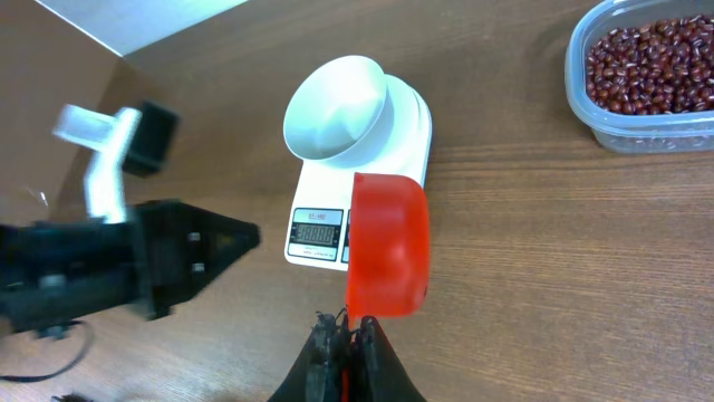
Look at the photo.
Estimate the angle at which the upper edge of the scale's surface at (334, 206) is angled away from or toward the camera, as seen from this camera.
away from the camera by 15 degrees
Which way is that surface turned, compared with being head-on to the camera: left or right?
left
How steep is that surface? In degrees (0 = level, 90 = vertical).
8 degrees
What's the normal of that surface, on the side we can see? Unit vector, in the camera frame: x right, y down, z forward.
[-0.51, -0.22, -0.83]
